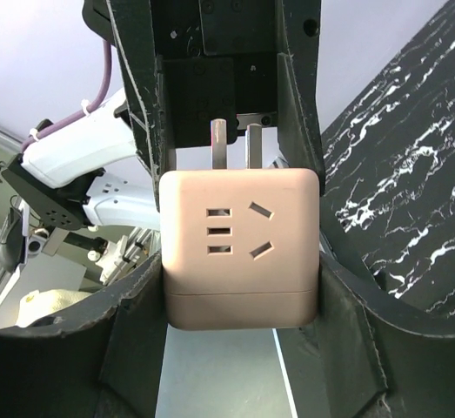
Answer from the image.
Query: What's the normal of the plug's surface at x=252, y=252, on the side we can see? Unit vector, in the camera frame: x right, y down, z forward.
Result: x=-0.01, y=0.07, z=-1.00
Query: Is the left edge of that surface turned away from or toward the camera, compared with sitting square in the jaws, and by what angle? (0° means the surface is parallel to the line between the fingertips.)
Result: Toward by 2 degrees
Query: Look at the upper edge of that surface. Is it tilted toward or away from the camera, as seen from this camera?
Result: Toward
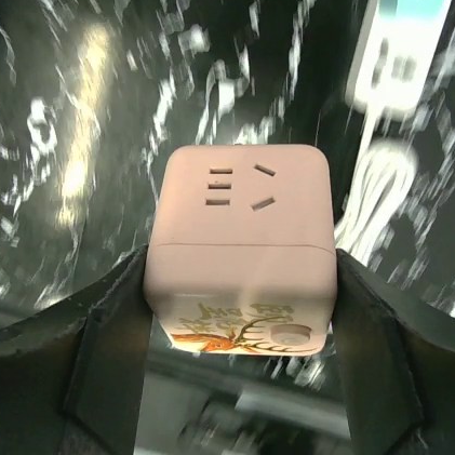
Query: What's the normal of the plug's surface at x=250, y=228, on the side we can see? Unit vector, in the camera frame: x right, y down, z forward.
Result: x=-0.09, y=-0.55, z=-0.83
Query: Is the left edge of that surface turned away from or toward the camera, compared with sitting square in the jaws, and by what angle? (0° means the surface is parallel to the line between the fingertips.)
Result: Away by 3 degrees
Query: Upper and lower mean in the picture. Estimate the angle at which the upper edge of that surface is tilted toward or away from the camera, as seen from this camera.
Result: Away by 33 degrees
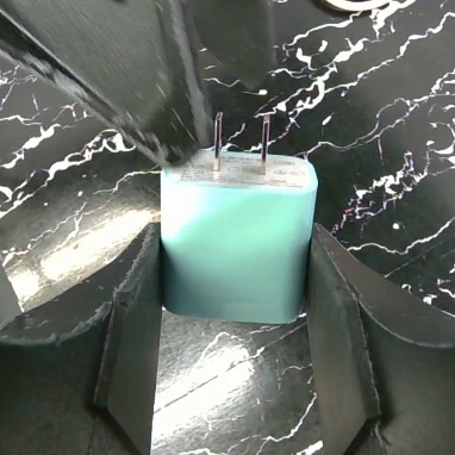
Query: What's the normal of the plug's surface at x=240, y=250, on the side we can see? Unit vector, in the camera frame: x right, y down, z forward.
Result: x=-0.05, y=0.41, z=-0.91
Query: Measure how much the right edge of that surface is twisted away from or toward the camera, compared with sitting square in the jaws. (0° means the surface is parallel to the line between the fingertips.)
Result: Toward by 1 degree
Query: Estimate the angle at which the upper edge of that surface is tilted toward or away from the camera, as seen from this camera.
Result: Toward by 27 degrees
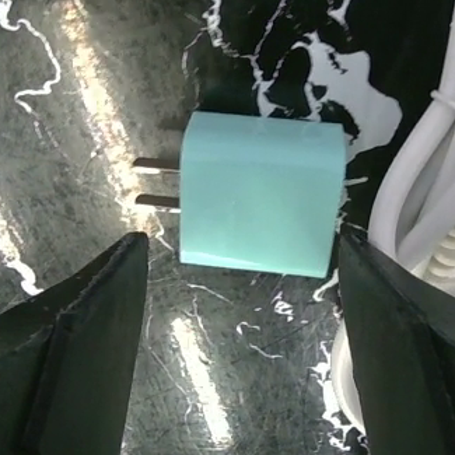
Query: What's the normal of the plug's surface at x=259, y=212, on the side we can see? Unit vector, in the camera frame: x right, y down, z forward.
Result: x=-0.16, y=0.52, z=-0.84
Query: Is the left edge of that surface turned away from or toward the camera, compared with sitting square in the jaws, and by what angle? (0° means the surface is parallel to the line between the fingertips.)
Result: Away by 7 degrees
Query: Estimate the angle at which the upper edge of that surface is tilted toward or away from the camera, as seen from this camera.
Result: Toward by 30 degrees
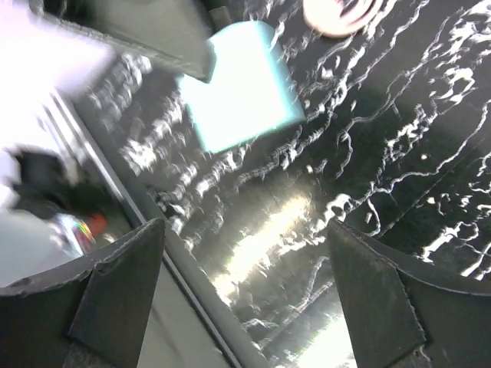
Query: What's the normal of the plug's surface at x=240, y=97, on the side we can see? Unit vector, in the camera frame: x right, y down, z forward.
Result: x=-0.38, y=0.23, z=-0.90
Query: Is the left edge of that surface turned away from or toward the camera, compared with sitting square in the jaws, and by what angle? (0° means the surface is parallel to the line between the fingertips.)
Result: Away by 22 degrees
